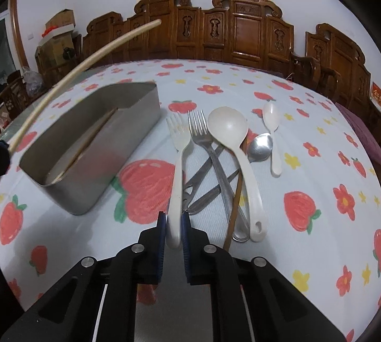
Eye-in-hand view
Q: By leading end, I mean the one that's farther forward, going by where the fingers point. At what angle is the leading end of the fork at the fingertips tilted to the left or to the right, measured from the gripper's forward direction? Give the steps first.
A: Ends: upper (182,113); lower (171,248)
Axis, lower to upper (right, down, forward): (0.01, -0.71, 0.70)
Fingers: (-0.10, -0.22, 0.97)
Result: 5 degrees right.
